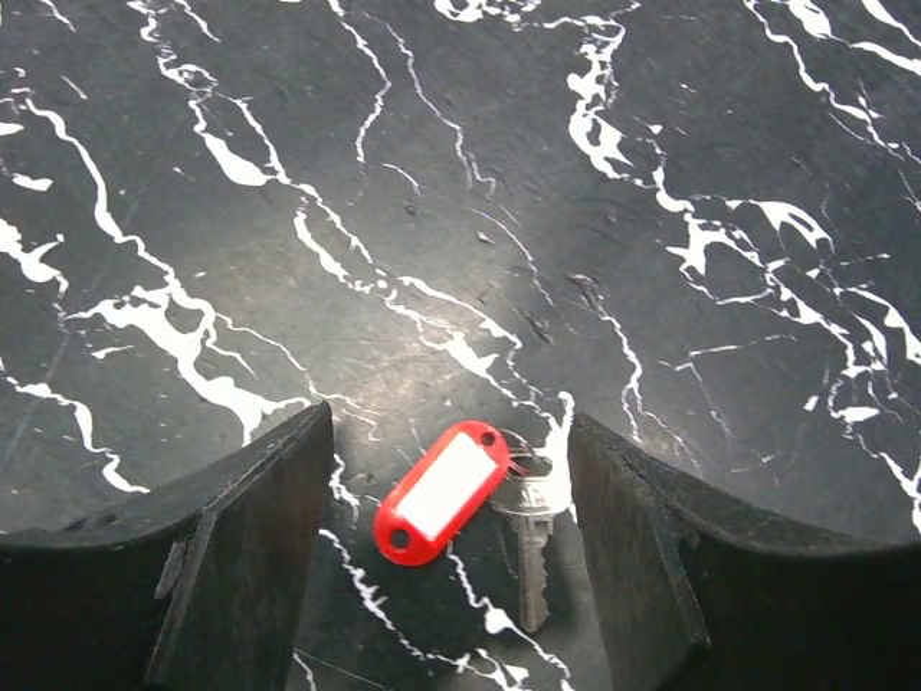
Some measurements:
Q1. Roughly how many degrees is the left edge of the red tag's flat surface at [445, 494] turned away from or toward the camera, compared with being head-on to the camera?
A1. 0 degrees

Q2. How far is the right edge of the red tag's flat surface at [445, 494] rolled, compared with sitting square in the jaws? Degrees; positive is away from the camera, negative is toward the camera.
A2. 1

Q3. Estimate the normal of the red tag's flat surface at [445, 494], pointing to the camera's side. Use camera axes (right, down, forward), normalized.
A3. x=0.03, y=-0.26, z=-0.97

